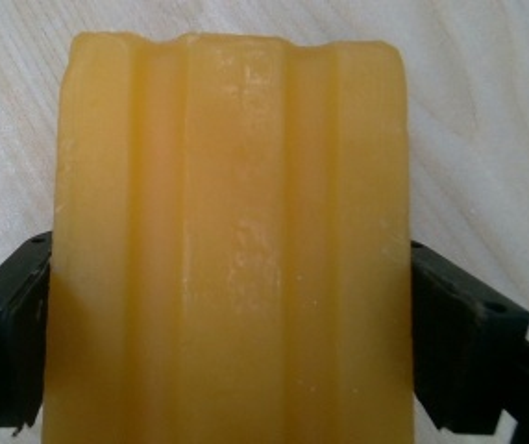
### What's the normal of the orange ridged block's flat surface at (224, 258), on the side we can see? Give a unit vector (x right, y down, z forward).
x=0.22, y=-0.08, z=-0.97

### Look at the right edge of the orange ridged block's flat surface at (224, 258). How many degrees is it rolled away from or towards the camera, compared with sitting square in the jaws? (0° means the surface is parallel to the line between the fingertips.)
0°.

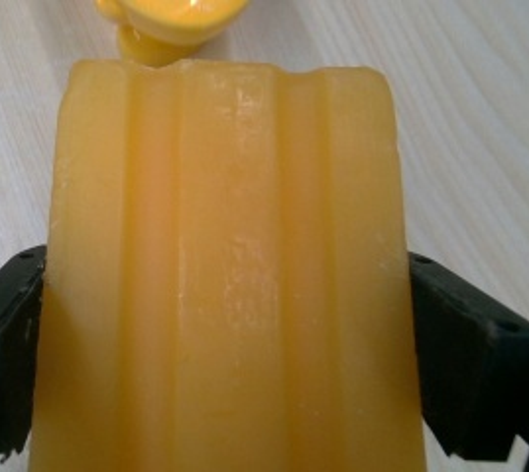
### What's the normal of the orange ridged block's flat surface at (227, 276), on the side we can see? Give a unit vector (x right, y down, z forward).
x=0.20, y=-0.18, z=-0.96

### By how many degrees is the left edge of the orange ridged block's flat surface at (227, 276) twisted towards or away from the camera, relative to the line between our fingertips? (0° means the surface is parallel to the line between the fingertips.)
0°.

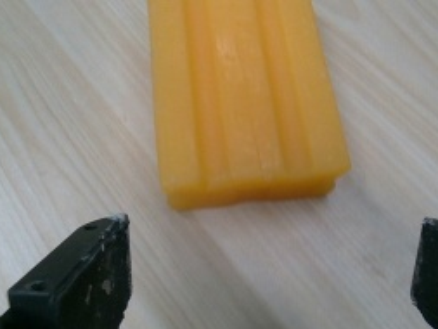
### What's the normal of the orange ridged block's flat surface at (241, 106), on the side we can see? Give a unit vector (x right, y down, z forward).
x=0.02, y=-0.39, z=-0.92

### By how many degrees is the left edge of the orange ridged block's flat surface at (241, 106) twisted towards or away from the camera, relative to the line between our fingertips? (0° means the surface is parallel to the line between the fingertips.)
3° towards.

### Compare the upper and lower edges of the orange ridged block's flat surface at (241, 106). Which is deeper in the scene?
Upper.

